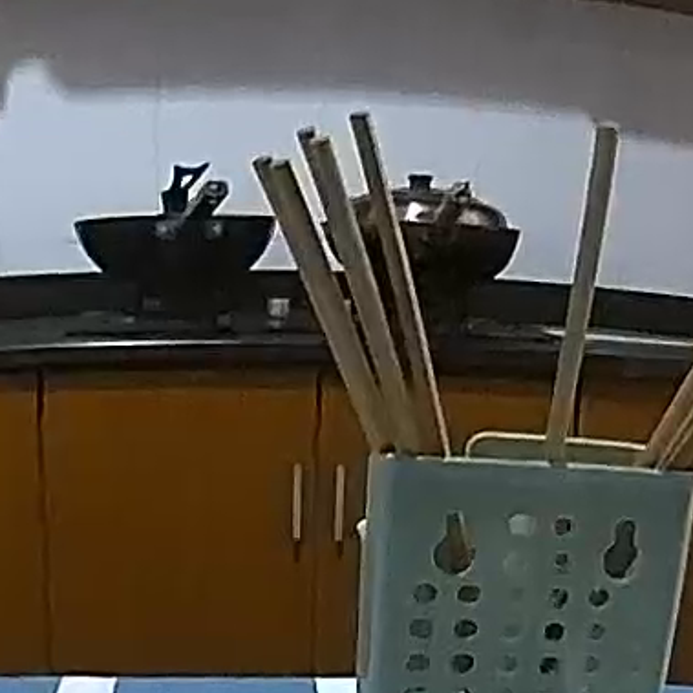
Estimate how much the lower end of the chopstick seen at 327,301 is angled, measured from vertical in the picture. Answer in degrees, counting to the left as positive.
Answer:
-21
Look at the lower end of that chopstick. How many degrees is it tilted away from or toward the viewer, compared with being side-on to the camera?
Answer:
away by 19°
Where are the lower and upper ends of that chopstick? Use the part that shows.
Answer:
383,450 and 268,154
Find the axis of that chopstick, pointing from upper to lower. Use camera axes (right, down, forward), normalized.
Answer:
(0.32, 0.88, 0.35)
